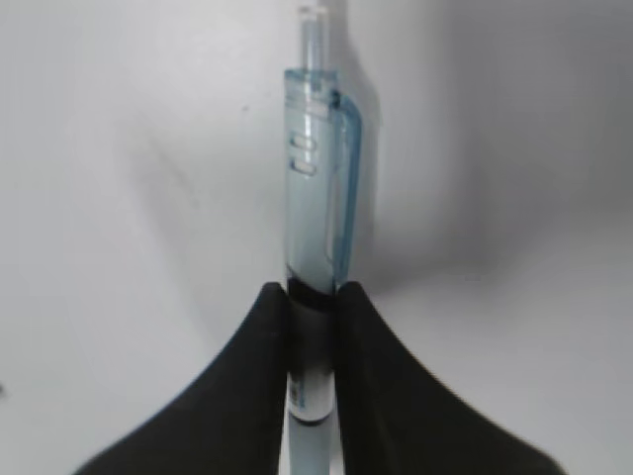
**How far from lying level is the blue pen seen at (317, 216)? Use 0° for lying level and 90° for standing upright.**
13 degrees

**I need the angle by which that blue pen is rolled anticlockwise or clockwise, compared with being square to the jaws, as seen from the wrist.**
clockwise by 1 degree

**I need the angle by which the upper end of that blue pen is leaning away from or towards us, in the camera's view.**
towards by 17 degrees

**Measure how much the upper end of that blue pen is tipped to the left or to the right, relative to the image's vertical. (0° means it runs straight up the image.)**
right by 1 degree

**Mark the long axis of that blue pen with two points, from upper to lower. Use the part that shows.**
(321, 7) and (313, 423)

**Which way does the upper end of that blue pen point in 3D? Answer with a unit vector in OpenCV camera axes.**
x=0.02, y=-0.96, z=-0.29

